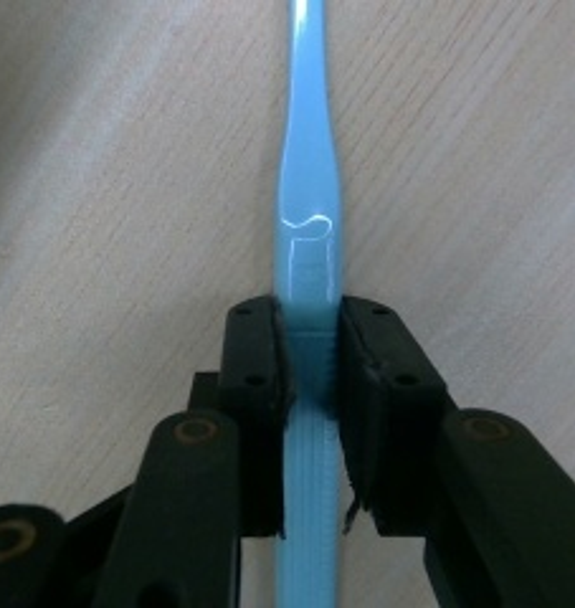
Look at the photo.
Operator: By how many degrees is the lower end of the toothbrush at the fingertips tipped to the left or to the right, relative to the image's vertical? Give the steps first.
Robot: Ends: lower x=315, y=607; upper x=305, y=0
Result: to the right by 1 deg
